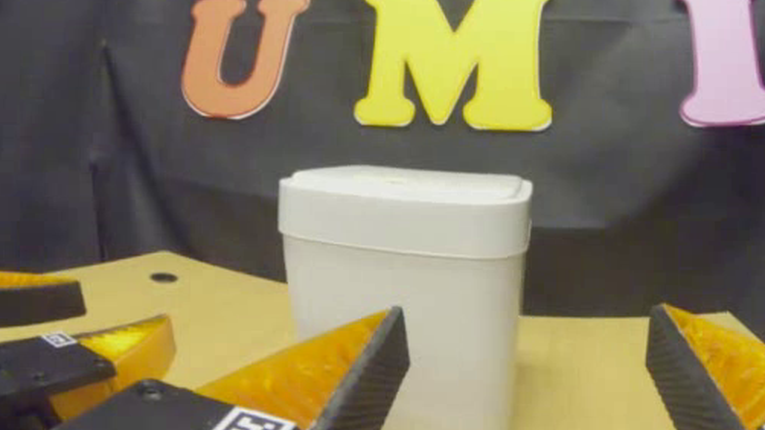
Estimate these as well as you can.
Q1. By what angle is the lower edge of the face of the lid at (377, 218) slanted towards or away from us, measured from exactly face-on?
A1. 13 degrees away from us

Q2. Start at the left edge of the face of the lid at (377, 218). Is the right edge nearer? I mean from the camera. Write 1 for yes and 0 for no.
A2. 1

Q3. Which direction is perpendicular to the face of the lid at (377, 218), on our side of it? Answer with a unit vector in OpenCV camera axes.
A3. x=-0.32, y=0.21, z=-0.93

